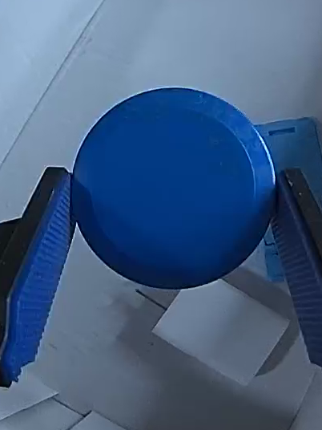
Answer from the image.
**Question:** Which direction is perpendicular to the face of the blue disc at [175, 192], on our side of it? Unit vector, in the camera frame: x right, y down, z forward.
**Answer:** [-0.10, 0.15, -0.98]

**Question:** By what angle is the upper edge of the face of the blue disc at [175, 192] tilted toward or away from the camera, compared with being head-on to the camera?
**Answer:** toward the camera by 6 degrees

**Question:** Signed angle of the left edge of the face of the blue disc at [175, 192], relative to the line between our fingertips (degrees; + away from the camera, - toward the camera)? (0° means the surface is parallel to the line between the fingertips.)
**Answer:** 5

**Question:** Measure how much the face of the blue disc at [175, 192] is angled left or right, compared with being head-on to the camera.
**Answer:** left by 4 degrees

